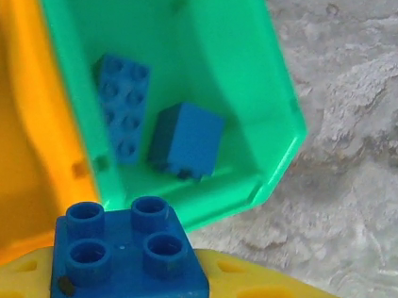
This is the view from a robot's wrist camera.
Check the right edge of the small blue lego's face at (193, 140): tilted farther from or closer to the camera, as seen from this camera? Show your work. Normal (right, down, forward): (0.52, -0.09, -0.85)
Result: farther from the camera
